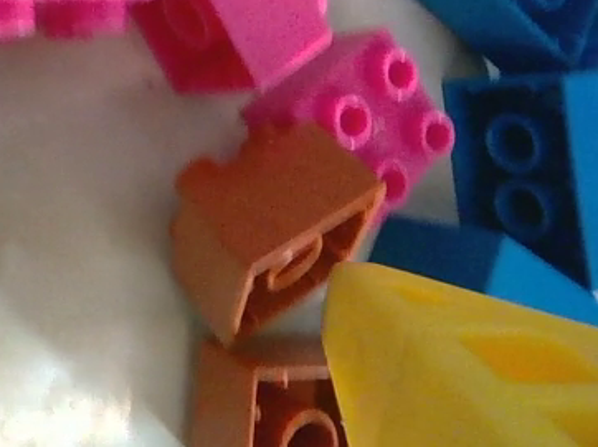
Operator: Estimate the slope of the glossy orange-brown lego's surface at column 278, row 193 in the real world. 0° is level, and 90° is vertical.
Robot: 46 degrees
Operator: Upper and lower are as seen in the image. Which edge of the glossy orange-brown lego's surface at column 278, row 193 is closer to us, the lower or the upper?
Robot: lower
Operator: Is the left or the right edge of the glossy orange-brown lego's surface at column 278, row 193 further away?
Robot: right
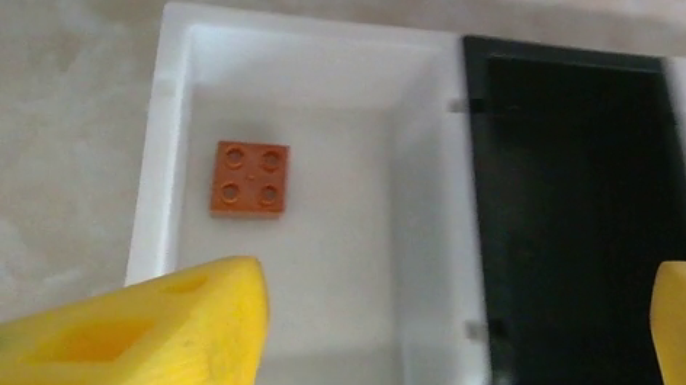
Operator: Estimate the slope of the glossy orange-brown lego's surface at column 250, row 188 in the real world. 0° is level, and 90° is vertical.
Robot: 2 degrees
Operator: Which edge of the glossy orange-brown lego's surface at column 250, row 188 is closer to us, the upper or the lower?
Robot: lower
